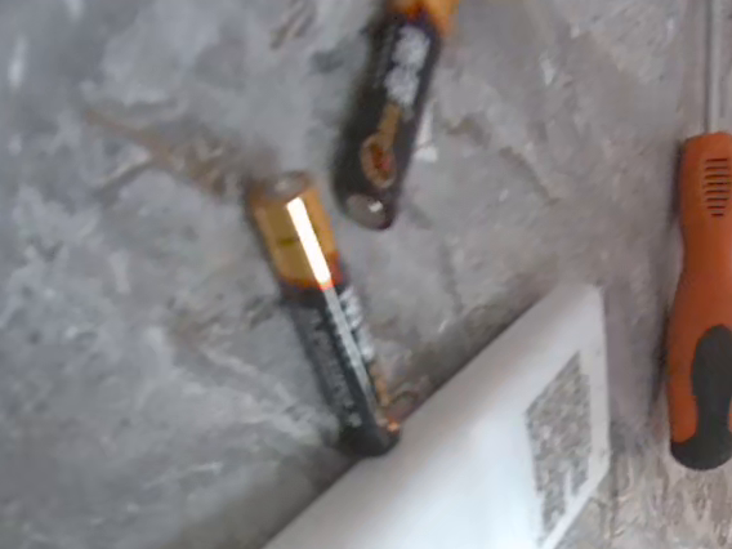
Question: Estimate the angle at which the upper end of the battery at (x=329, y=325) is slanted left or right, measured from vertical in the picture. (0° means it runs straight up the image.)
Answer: left by 20°

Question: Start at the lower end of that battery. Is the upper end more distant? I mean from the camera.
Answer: no

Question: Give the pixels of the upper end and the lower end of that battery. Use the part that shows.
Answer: (x=274, y=177) and (x=377, y=455)

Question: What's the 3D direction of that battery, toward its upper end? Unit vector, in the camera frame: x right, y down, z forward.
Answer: [-0.29, -0.88, -0.38]

